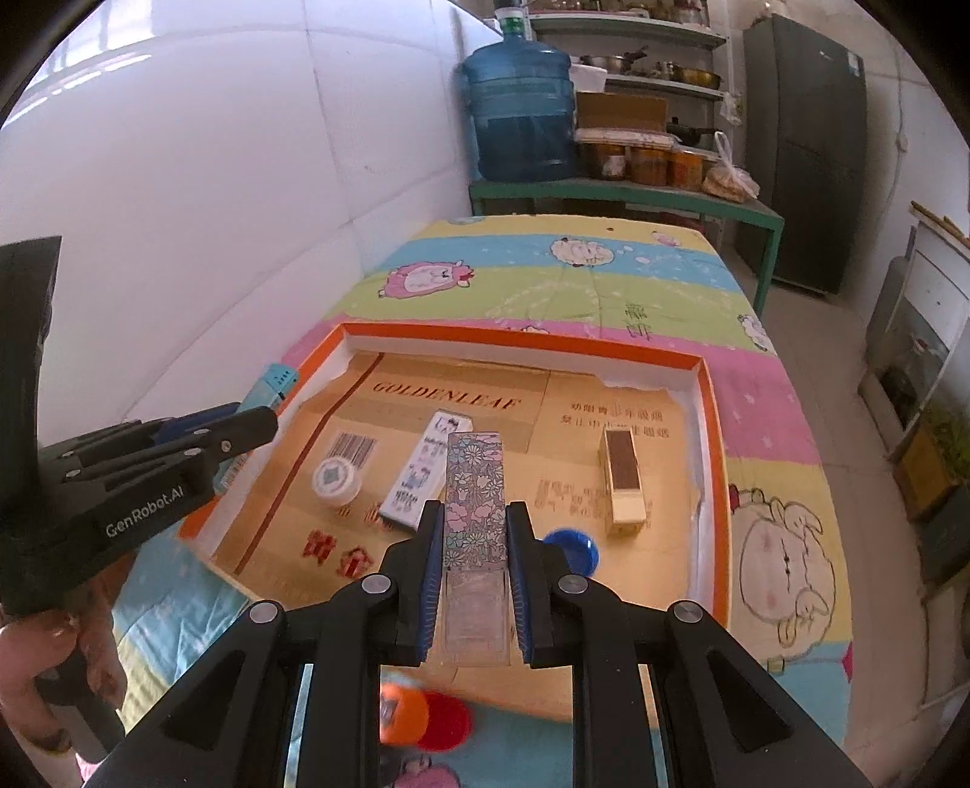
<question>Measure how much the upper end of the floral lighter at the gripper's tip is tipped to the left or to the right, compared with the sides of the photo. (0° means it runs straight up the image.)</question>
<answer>0°</answer>
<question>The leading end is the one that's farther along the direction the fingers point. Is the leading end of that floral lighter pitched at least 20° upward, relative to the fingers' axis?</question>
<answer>yes</answer>
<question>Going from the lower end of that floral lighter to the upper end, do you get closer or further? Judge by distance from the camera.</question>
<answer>further</answer>
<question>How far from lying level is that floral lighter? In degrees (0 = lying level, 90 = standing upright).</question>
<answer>9°</answer>
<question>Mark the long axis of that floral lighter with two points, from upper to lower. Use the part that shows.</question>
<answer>column 475, row 432 and column 476, row 665</answer>
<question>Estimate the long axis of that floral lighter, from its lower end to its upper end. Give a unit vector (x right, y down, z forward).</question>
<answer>x=-0.02, y=-0.78, z=0.63</answer>
